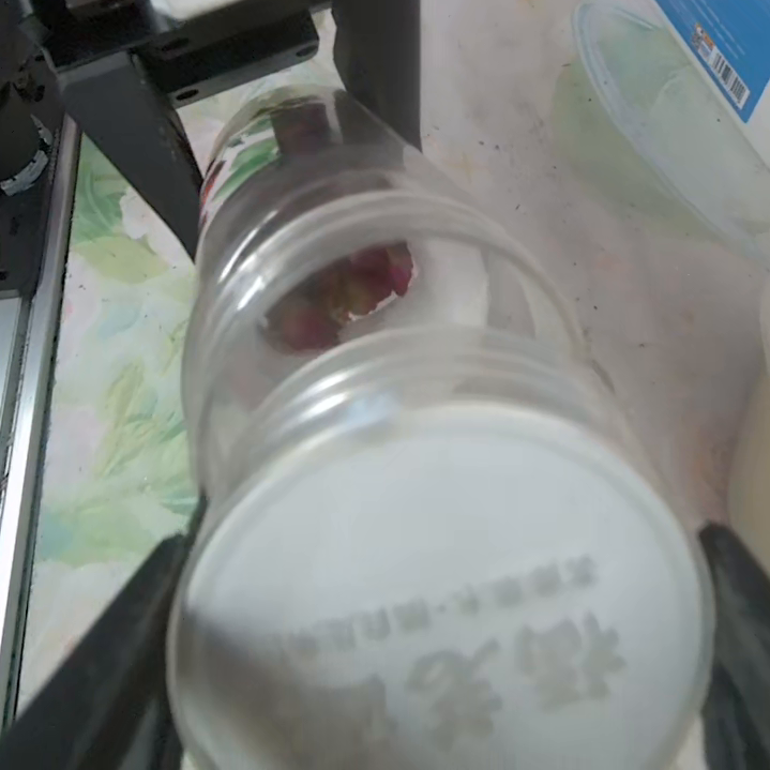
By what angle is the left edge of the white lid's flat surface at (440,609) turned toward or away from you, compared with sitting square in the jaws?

5 degrees toward

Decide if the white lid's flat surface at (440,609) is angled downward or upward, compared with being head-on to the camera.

down

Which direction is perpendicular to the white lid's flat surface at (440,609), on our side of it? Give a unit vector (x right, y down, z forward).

x=0.02, y=0.43, z=-0.90

